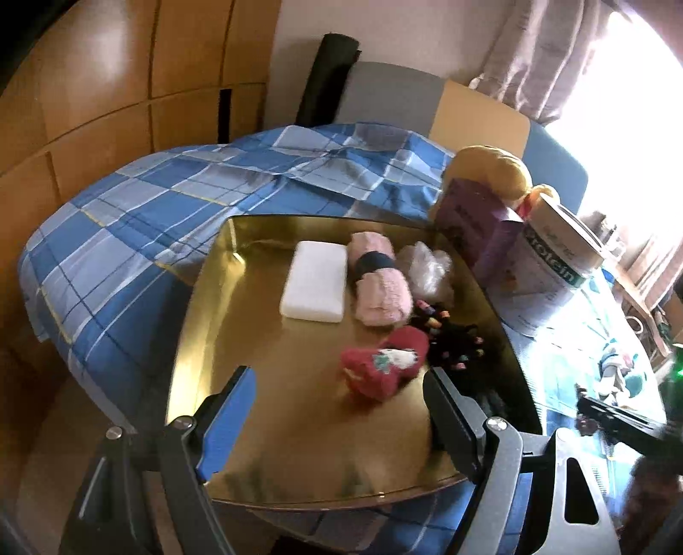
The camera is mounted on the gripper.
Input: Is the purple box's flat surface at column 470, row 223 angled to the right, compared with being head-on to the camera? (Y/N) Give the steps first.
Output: Normal (right, down, forward): (-0.94, 0.05, -0.33)
Result: N
